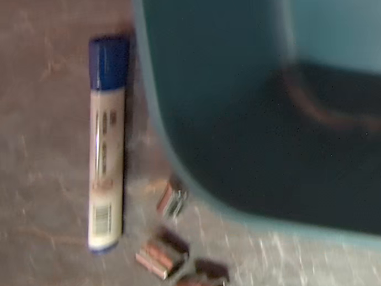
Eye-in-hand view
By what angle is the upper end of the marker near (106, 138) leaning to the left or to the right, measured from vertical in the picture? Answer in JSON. {"direction": "right", "degrees": 1}
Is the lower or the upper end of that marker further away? the lower end
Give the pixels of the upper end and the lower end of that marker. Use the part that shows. (107, 36) and (104, 250)
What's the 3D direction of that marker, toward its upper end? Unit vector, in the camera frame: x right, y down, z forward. x=-0.05, y=-0.86, z=-0.51
